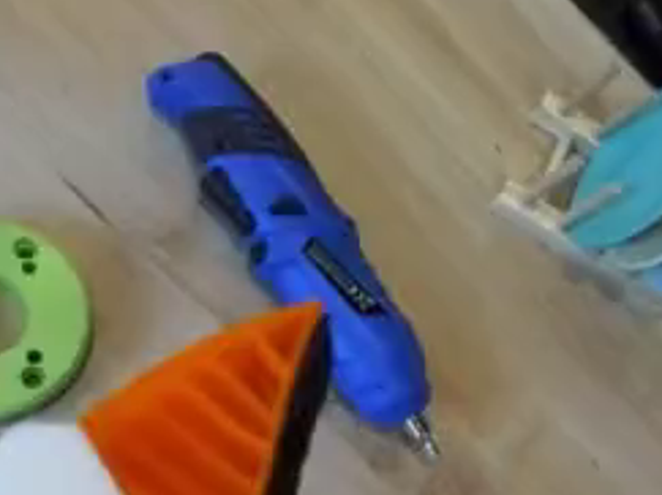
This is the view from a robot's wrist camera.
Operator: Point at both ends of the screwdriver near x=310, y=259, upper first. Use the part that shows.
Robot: x=173, y=57 and x=437, y=448
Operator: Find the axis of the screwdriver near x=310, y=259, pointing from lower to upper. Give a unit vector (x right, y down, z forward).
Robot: [-0.54, -0.82, 0.19]
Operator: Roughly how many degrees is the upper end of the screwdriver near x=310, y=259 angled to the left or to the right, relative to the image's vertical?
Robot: to the left by 34 degrees
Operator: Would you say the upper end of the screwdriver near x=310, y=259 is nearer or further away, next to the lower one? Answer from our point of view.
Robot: further away
